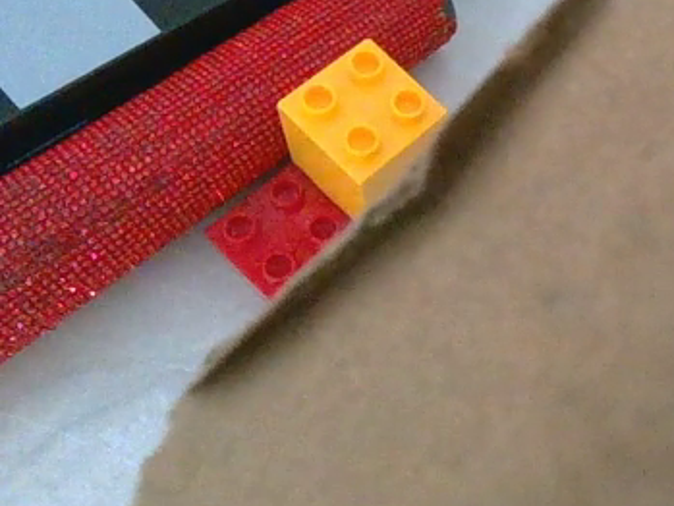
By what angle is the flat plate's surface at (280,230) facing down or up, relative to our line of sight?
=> 18° up
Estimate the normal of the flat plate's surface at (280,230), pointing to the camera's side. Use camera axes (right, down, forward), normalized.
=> x=-0.10, y=-0.27, z=-0.96
